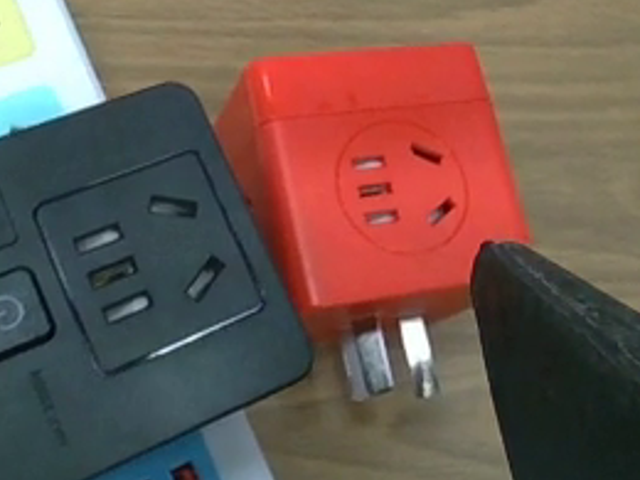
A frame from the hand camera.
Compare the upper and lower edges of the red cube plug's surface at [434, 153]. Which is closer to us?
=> Lower
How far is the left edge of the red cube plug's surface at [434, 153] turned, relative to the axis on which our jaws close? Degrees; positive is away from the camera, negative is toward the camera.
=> -13
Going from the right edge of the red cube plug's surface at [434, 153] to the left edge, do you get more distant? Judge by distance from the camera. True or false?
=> False
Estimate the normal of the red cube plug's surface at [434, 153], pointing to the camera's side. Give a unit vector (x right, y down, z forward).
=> x=0.28, y=-0.27, z=-0.92
